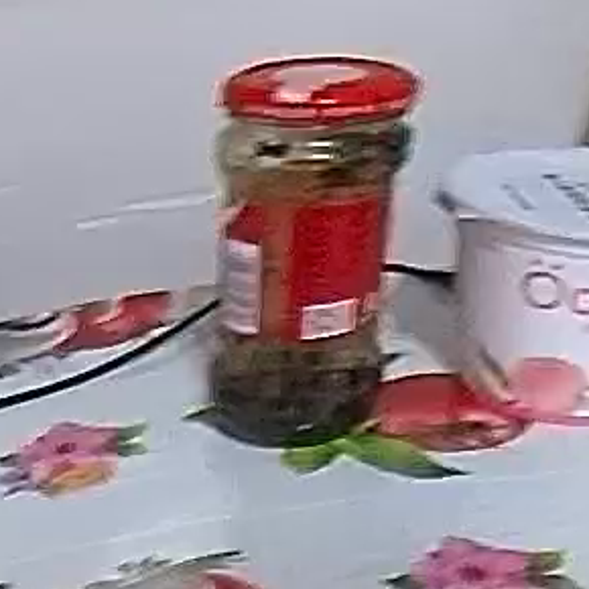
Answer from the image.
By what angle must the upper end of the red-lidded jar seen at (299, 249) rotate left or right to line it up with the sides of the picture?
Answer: turn it left by 7°
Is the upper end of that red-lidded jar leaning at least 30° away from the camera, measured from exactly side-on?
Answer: nope
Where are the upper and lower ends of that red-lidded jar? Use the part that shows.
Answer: (327, 57) and (280, 444)
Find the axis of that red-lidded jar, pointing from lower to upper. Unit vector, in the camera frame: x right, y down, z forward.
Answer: (0.05, -0.92, -0.39)
